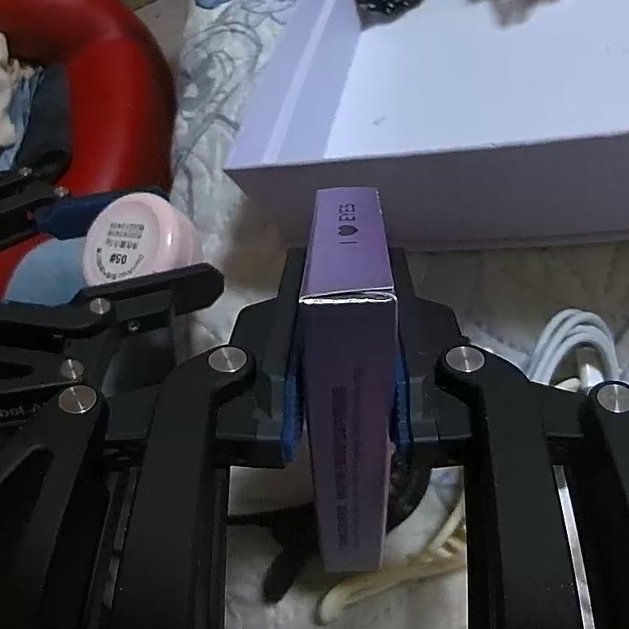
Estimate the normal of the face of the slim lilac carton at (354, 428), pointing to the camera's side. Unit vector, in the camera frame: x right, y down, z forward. [-0.05, 0.58, -0.81]
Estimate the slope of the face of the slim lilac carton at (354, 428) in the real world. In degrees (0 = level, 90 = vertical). 55 degrees
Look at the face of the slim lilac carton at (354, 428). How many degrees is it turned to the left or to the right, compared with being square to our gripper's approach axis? 0 degrees
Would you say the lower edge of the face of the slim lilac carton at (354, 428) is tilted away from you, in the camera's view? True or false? true
